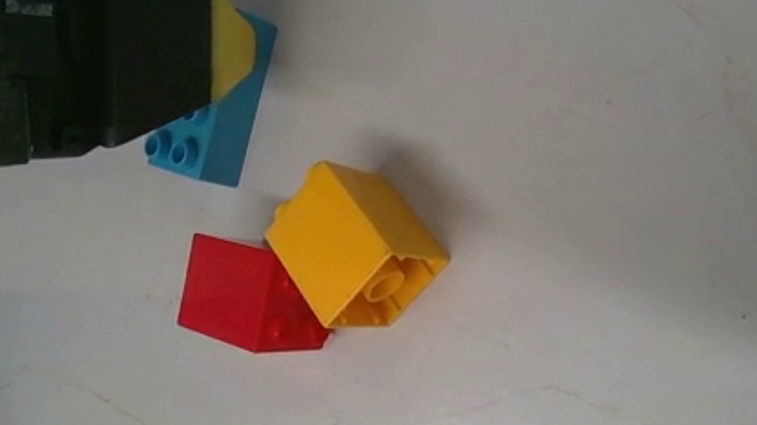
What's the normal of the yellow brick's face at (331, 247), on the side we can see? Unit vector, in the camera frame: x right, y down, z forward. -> x=-0.59, y=-0.13, z=-0.80
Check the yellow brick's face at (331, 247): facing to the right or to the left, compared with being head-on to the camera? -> Left
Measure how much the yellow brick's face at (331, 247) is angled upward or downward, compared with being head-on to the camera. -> Up by 6°
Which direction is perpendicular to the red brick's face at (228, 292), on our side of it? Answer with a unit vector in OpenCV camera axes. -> x=-0.59, y=-0.12, z=-0.80
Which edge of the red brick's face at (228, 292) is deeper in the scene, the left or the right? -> Left
